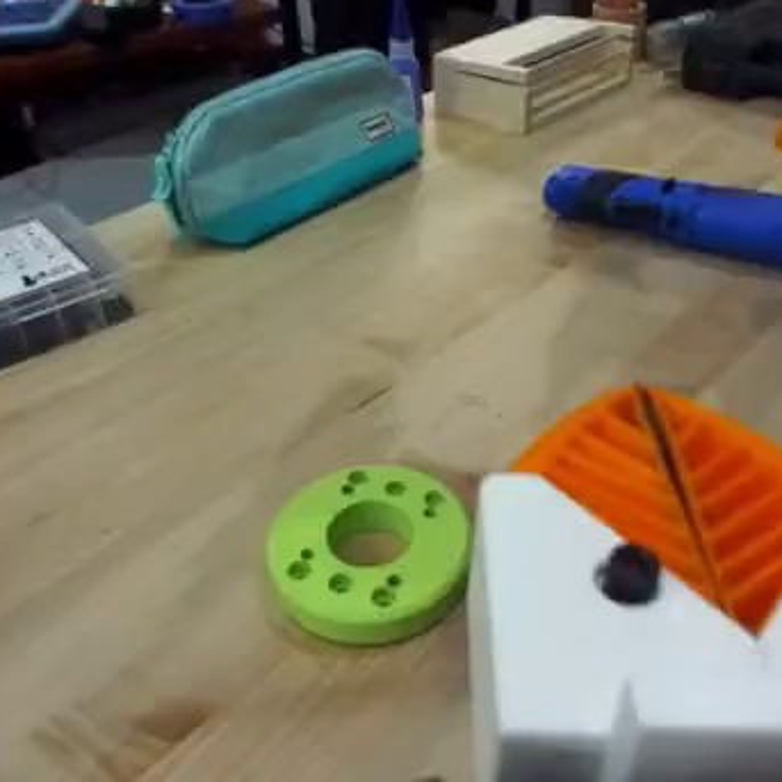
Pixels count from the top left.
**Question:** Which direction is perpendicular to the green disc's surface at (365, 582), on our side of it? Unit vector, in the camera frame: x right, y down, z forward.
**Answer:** x=-0.05, y=-0.77, z=-0.63

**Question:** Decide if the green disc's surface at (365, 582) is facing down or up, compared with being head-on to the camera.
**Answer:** Up.

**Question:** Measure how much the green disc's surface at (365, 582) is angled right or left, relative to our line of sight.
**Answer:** 5 deg left.

